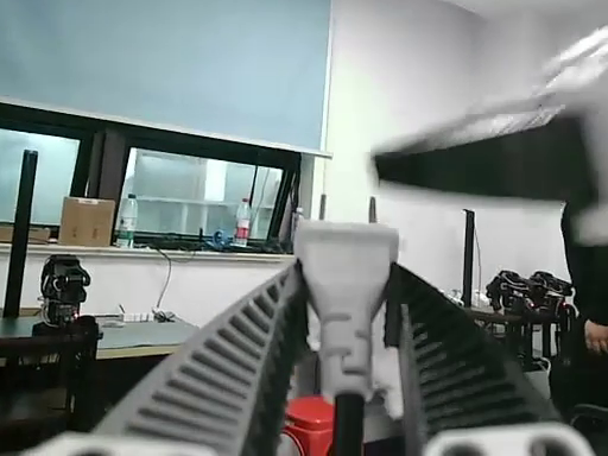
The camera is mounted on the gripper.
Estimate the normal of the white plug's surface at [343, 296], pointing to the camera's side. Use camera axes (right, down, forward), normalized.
[-0.04, -0.38, -0.93]

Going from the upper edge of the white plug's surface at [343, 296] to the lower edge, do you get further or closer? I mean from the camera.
Closer

